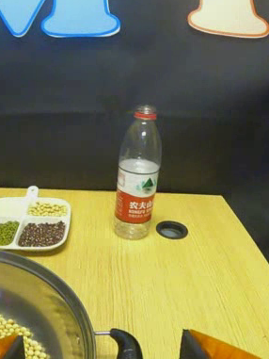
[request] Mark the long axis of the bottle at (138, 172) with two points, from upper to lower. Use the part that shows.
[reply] (145, 105) and (130, 239)
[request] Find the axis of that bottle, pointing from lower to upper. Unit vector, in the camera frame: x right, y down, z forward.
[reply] (0.10, -0.96, -0.25)
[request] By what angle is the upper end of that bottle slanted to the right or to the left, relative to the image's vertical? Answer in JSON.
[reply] {"direction": "right", "degrees": 6}
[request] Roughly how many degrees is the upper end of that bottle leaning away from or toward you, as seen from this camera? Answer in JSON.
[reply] {"direction": "toward", "degrees": 14}
